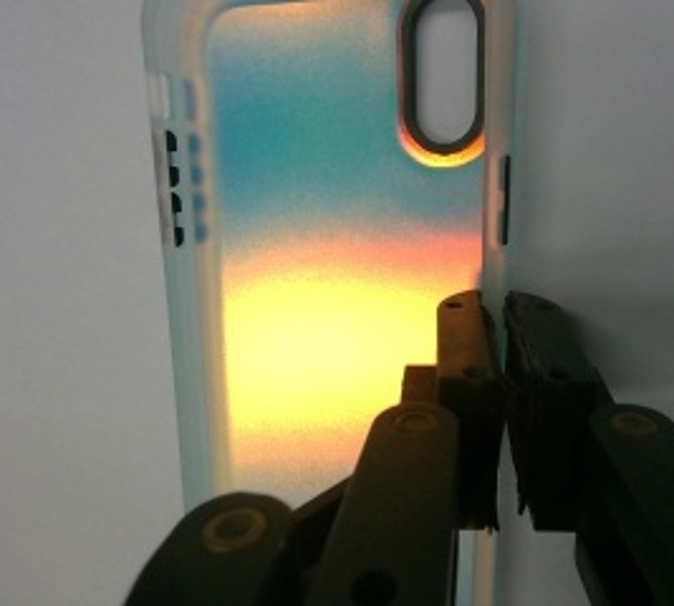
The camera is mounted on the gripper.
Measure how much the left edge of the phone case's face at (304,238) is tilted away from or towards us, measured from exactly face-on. 31° away from us.
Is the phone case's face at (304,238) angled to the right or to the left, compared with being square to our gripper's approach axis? To the left.
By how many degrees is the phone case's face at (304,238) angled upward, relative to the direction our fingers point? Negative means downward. 5
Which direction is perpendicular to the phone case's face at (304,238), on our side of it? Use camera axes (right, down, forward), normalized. x=-0.46, y=0.21, z=-0.86
